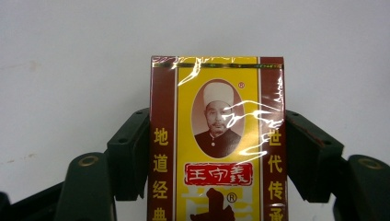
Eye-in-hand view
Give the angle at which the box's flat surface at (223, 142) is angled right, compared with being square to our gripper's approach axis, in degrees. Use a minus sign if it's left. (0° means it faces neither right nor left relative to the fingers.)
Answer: 0
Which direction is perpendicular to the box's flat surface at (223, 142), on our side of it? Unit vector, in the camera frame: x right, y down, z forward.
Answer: x=0.00, y=-0.14, z=-0.99
